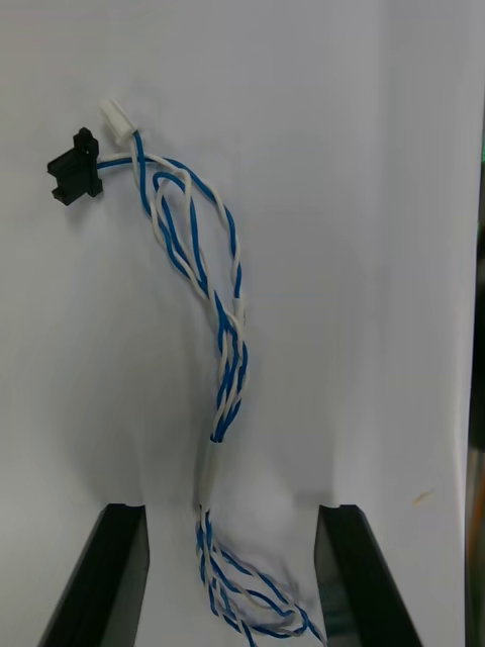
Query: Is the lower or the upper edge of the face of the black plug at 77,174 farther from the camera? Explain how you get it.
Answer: Normal (right, down, forward): x=0.69, y=0.63, z=-0.34
Result: lower
